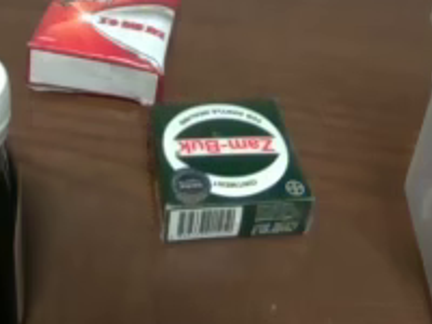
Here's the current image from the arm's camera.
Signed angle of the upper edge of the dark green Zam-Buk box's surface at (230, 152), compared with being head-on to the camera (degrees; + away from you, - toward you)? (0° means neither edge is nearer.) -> 43
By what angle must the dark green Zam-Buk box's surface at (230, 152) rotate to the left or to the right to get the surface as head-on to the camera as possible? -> Turn it 10 degrees left
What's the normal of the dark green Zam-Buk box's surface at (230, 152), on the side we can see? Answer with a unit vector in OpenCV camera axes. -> x=0.12, y=-0.67, z=-0.74
